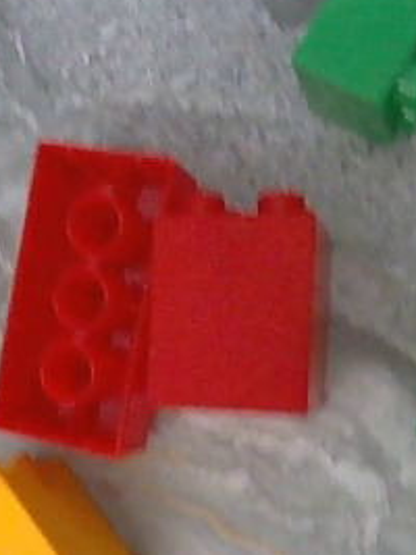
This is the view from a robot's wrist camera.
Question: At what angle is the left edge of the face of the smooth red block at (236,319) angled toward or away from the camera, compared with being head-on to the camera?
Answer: away by 11 degrees

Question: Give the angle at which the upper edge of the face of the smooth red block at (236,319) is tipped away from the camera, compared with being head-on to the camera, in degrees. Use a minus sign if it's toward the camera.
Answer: 4

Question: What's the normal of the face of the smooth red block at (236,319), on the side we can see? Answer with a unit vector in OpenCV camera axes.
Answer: x=-0.22, y=-0.11, z=-0.97

